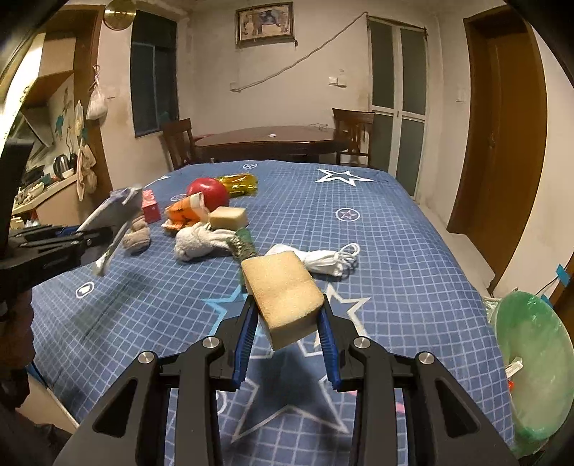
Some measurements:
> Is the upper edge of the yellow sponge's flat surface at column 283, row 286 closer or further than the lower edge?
Further
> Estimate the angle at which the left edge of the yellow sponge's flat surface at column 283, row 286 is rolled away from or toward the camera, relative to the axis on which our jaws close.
3 degrees toward
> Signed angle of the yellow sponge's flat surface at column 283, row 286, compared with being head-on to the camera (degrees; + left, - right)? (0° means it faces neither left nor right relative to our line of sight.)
-4
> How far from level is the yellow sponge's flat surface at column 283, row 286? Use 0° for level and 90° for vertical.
13 degrees
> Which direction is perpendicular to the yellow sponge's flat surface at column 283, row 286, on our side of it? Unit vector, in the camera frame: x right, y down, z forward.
x=0.06, y=-0.73, z=-0.68
